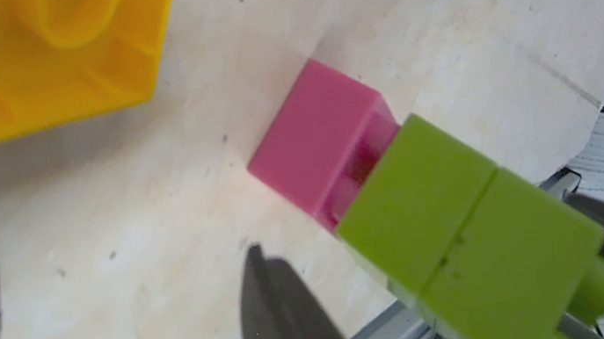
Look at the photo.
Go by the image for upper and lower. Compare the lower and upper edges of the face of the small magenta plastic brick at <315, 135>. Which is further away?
upper
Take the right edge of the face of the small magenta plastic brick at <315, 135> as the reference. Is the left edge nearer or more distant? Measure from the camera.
more distant
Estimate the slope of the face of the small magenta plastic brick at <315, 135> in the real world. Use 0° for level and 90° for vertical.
88 degrees
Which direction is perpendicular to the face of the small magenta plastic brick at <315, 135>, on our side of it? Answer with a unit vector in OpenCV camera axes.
(-0.26, -0.20, -0.94)
